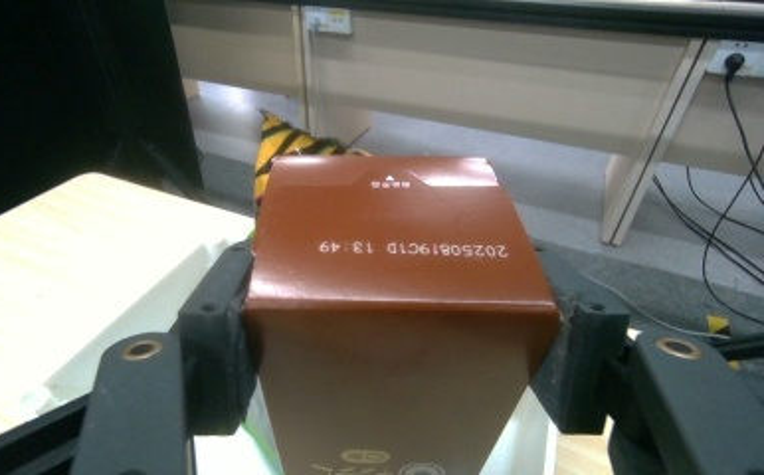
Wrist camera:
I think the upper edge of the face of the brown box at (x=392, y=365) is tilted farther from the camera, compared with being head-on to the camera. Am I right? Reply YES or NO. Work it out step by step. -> Normal (right, down, forward): [0.06, 0.63, -0.78]
Result: NO
